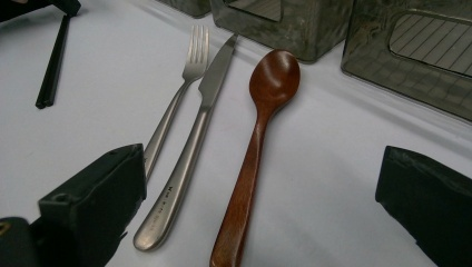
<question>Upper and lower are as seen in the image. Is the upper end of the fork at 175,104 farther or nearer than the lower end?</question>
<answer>farther</answer>
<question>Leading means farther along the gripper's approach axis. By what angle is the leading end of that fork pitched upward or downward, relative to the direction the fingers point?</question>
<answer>34° up</answer>
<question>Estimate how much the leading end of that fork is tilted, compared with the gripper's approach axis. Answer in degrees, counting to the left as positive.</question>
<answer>-14</answer>
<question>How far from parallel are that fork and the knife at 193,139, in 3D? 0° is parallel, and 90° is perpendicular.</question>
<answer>2°</answer>
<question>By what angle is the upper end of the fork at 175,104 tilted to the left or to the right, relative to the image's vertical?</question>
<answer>26° right</answer>
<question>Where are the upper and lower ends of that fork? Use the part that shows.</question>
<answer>211,30 and 139,177</answer>
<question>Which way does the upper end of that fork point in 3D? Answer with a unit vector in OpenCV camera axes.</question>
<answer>(0.19, -0.77, 0.60)</answer>
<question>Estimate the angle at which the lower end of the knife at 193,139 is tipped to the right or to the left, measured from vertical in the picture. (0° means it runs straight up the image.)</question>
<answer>19° left</answer>
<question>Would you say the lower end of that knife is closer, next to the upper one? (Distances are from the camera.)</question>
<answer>yes</answer>
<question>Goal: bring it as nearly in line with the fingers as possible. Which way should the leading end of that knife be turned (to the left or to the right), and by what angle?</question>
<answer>turn it 12° left</answer>
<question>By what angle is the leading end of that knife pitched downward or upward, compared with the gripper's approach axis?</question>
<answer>34° up</answer>
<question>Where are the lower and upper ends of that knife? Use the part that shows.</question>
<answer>154,254 and 230,32</answer>
